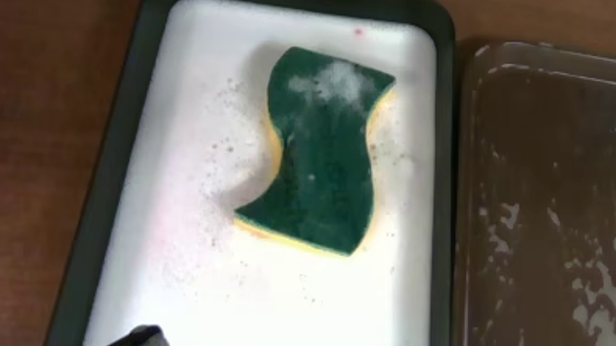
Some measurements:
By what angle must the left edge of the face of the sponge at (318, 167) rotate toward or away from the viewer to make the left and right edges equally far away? Turn it 9° away from the viewer.
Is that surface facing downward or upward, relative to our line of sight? Upward.
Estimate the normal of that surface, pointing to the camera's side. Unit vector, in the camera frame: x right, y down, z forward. (0.13, -0.34, -0.93)
